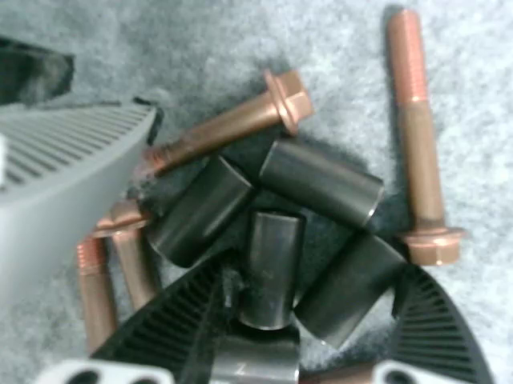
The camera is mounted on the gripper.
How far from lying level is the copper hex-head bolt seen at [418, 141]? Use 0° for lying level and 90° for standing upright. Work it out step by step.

Ends: upper [401, 10]; lower [434, 264]
Axis, lower to upper (right, down, forward): x=-0.14, y=-0.99, z=-0.02
Up: x=-0.14, y=0.07, z=-0.99
Result: 2 degrees

